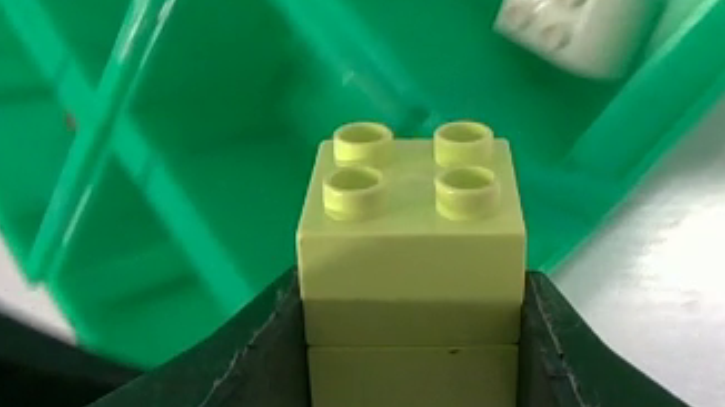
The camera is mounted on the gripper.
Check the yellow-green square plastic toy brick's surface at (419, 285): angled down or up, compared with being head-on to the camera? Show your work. Normal (right, down, forward): (-0.08, 0.48, -0.87)
Result: Down
